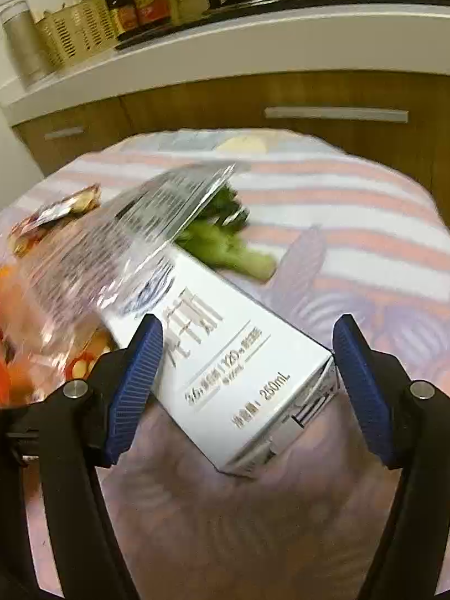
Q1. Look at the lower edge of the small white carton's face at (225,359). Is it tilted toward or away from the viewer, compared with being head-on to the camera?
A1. Toward the viewer

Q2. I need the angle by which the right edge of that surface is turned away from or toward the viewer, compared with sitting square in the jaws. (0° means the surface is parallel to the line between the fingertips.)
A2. Toward the viewer by 21 deg

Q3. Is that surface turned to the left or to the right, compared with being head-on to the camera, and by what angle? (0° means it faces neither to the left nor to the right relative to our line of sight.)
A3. To the left by 27 deg

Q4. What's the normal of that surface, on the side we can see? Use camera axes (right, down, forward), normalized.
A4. x=-0.41, y=-0.53, z=-0.74

